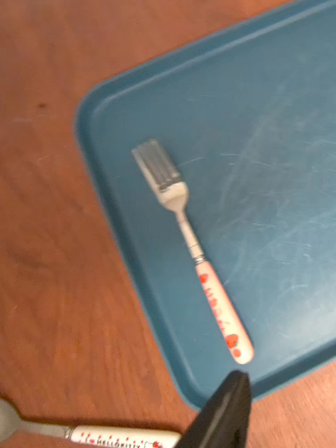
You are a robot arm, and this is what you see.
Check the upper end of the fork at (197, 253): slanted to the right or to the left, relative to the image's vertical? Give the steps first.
Ends: upper (147, 140); lower (246, 363)
Result: to the left
